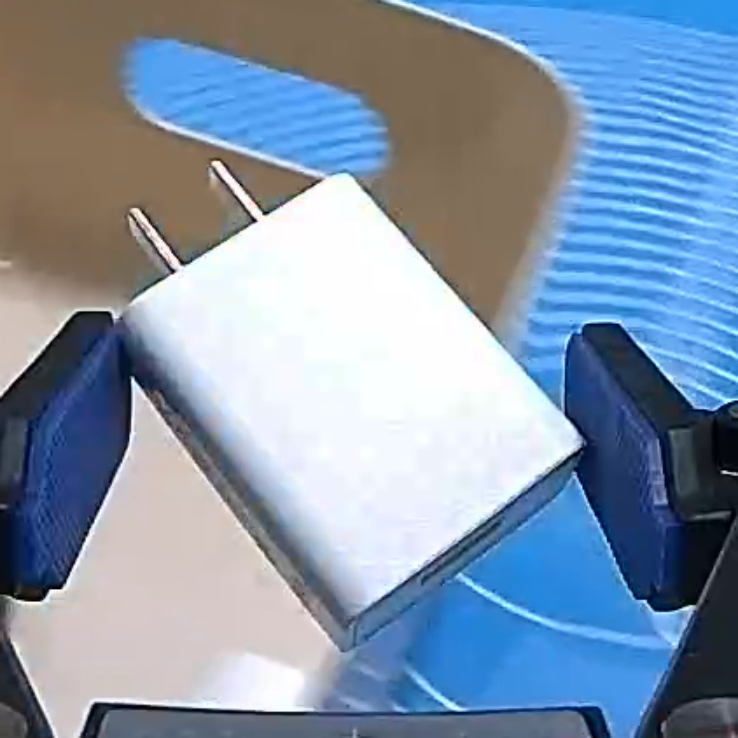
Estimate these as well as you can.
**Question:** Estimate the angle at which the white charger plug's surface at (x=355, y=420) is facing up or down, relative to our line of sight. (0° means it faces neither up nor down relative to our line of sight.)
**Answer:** up by 21°

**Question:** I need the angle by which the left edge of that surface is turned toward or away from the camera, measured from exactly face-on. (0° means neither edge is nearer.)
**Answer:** toward by 2°

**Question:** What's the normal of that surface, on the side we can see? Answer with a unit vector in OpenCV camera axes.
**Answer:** [0.04, -0.40, -0.92]

